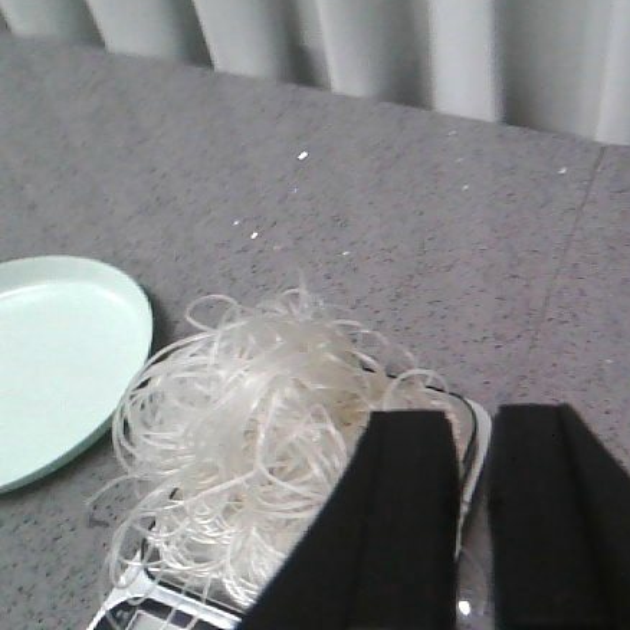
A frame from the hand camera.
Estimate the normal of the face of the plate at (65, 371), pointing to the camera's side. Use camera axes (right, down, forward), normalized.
(-0.19, -0.62, -0.76)
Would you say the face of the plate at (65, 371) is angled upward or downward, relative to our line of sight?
up
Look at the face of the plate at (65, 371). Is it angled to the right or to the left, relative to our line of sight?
left
